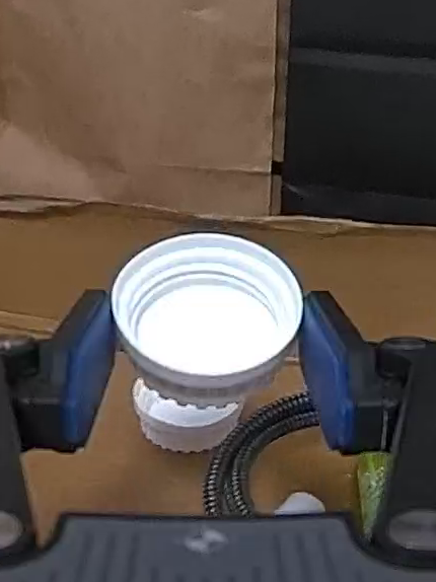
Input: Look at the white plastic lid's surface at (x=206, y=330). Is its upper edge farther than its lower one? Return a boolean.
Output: true
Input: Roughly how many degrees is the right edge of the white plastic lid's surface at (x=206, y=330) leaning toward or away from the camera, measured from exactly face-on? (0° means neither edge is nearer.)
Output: 3° away from the camera
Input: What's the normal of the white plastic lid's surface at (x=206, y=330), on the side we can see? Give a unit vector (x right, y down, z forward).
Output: x=0.05, y=-0.62, z=-0.78
